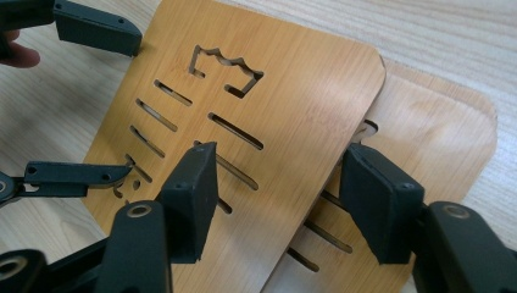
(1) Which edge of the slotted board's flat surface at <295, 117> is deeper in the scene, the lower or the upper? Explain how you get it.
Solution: Normal (right, down, forward): x=-0.39, y=-0.10, z=-0.91
Result: the upper edge
